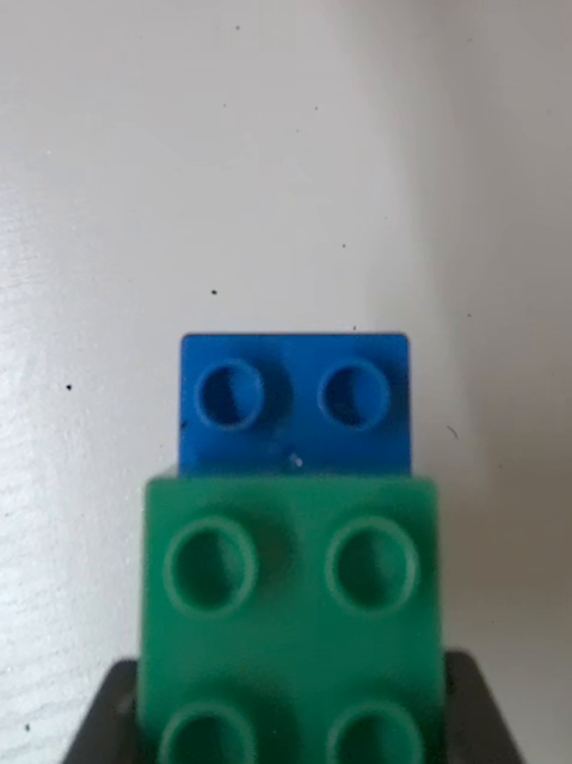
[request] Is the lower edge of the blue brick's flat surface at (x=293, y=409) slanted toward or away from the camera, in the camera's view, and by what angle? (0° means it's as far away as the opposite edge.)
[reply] 3 degrees away
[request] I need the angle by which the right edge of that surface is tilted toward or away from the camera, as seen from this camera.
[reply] 1 degree away
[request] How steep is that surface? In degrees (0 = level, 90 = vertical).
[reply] 3 degrees
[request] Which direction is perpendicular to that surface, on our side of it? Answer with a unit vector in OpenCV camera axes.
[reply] [0.00, 0.02, -1.00]
